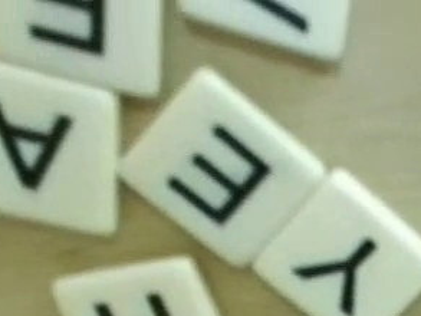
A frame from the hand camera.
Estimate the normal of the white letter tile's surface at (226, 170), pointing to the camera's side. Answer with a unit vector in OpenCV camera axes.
x=-0.24, y=0.24, z=-0.94

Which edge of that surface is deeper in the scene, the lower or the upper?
lower

